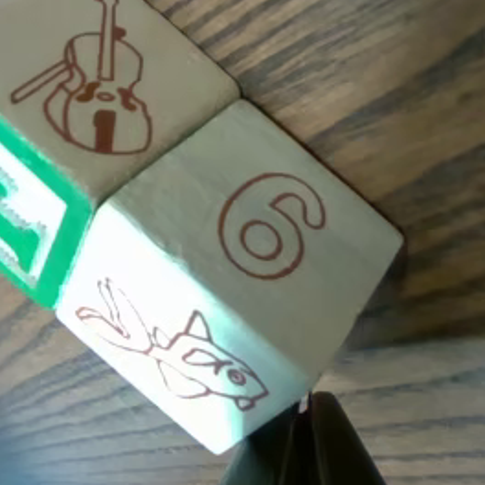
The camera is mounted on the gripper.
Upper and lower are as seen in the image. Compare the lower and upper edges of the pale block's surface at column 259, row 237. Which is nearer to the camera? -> Lower
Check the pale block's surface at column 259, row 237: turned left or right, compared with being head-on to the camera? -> Right
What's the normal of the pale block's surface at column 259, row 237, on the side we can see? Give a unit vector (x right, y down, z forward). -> x=0.37, y=-0.41, z=-0.83
